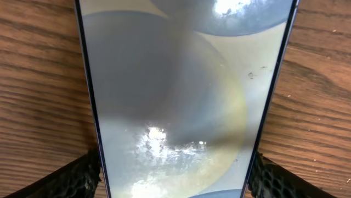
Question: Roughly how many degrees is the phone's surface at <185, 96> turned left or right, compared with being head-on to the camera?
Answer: right by 5 deg

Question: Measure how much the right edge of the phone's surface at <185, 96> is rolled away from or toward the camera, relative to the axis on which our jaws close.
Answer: away by 2 deg

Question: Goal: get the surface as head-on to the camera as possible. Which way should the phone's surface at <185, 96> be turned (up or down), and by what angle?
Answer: turn it up by 24 deg

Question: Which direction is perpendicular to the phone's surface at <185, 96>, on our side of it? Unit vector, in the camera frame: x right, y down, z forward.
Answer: x=0.03, y=0.42, z=-0.91

